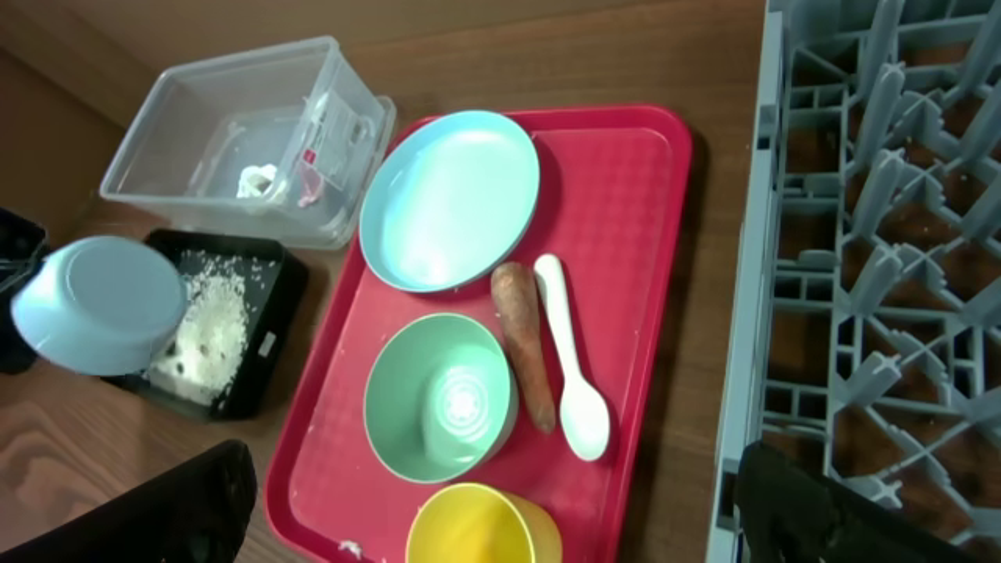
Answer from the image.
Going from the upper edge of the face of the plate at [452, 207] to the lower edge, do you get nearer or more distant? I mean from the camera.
Nearer.

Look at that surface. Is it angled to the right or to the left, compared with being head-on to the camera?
Left.

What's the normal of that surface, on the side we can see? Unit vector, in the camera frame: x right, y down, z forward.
(-0.41, -0.35, -0.84)

